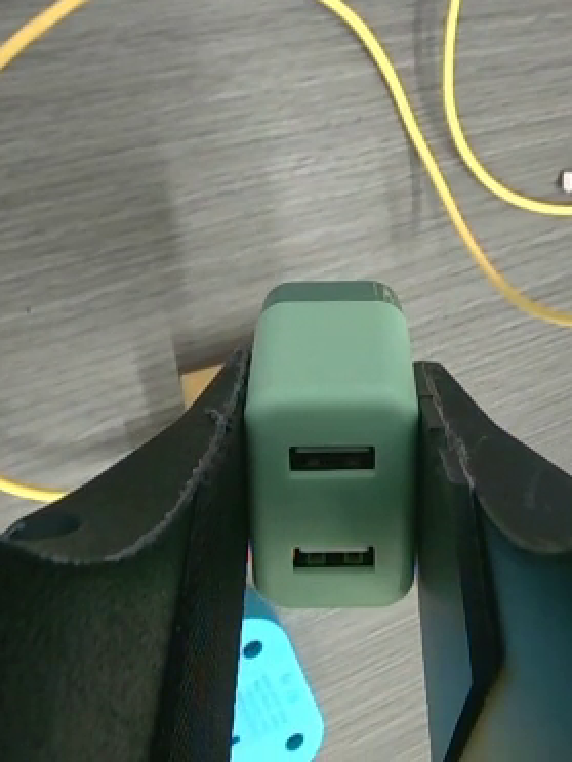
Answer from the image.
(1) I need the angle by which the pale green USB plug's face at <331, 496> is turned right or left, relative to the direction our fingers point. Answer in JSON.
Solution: {"direction": "left", "degrees": 1}
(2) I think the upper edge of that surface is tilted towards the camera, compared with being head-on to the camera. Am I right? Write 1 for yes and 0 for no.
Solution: 1
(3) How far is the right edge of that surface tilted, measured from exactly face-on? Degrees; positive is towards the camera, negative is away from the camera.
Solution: 3
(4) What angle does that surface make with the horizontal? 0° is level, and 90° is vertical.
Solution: 26°
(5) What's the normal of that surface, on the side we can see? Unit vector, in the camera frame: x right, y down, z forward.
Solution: (-0.09, 0.47, -0.88)
